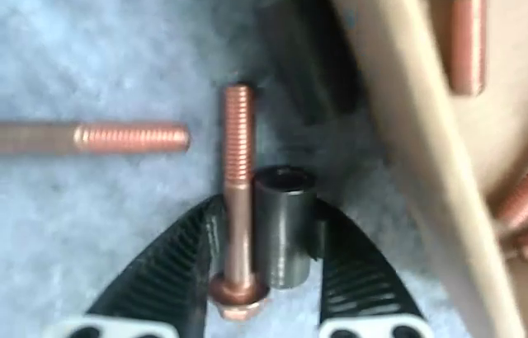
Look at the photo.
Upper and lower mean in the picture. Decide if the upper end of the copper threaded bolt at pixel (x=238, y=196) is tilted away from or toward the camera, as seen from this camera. toward
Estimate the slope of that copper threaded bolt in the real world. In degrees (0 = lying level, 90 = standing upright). 11 degrees
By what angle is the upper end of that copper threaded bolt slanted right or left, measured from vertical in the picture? 0 degrees
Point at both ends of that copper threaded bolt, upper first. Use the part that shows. (x=239, y=85) and (x=237, y=320)
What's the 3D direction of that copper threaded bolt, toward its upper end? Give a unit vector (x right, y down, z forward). (0.01, -0.97, -0.23)
